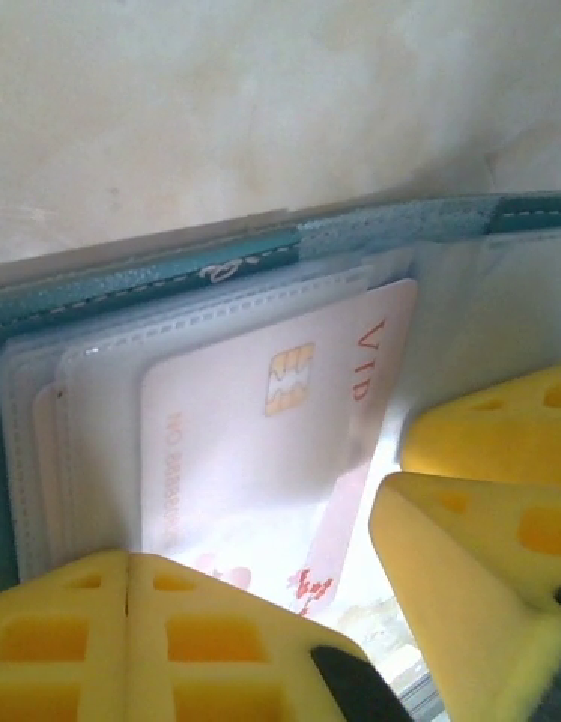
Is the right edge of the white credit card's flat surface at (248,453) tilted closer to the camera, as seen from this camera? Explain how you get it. Normal (right, down, forward): x=0.68, y=0.43, z=-0.60
Result: no
